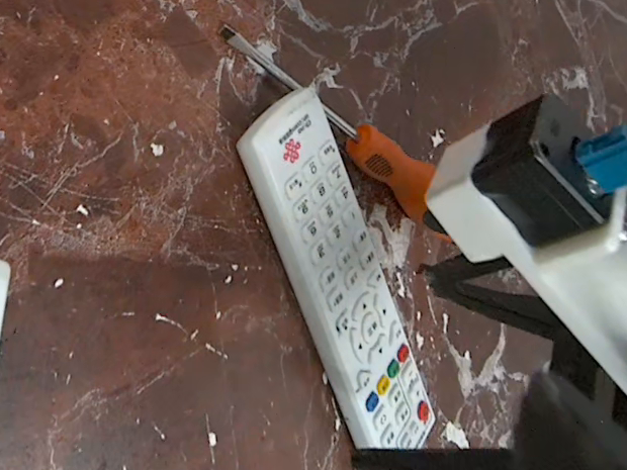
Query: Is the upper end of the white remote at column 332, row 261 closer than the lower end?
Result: Yes.
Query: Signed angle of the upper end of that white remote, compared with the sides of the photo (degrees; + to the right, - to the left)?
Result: -21
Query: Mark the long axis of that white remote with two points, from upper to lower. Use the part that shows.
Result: column 271, row 100 and column 403, row 452
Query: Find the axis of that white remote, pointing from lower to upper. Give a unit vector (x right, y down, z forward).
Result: (-0.32, -0.83, -0.46)
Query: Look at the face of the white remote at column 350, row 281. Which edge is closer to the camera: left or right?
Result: The left edge.
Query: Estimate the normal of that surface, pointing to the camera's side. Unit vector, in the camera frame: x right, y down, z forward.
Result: (0.77, 0.06, -0.64)
